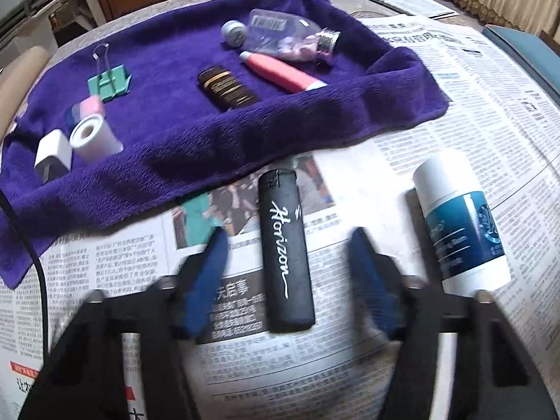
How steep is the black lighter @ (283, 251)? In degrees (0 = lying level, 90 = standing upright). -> 1 degree
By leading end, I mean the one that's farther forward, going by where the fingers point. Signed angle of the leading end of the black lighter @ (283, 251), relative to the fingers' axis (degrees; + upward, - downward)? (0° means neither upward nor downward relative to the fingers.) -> 41
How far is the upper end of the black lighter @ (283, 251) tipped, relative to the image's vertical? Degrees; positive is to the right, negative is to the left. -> -6
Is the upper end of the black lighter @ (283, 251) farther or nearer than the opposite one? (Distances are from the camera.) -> farther
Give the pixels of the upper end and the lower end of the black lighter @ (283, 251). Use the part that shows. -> (275, 169) and (292, 331)
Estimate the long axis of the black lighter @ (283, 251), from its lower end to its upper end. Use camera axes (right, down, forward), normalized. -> x=-0.09, y=-0.91, z=0.41
